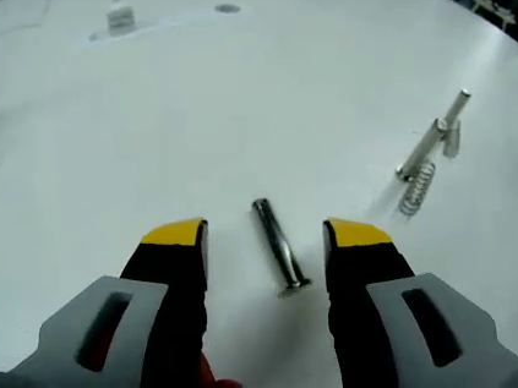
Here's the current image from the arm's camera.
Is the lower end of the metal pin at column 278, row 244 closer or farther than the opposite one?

closer

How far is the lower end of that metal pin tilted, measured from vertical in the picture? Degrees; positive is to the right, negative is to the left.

24

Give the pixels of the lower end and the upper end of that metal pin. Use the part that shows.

column 299, row 288 and column 259, row 199

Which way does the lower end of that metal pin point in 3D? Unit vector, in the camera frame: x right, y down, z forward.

[0.34, 0.81, -0.49]

